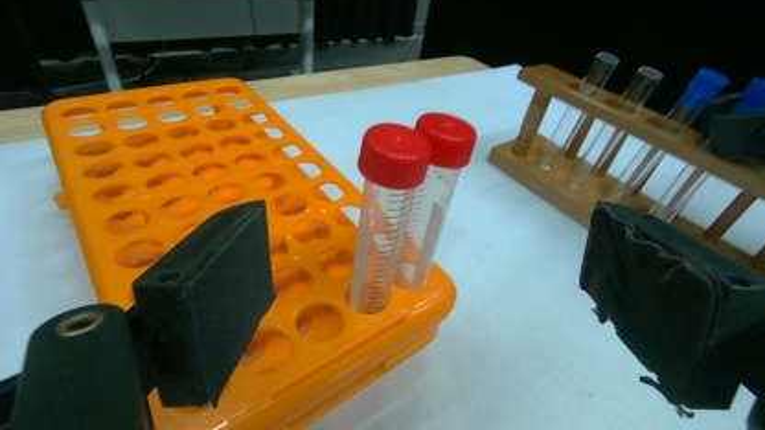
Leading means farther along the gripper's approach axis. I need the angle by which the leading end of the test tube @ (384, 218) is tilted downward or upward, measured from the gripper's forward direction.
67° down

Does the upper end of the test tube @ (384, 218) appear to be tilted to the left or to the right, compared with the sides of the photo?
right

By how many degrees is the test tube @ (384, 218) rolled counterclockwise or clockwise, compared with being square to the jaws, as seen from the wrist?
9° CW

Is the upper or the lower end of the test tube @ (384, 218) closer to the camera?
upper

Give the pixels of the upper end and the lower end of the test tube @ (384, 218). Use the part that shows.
(401, 124) and (367, 313)

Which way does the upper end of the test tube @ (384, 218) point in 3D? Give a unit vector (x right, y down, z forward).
[0.13, -0.74, -0.66]

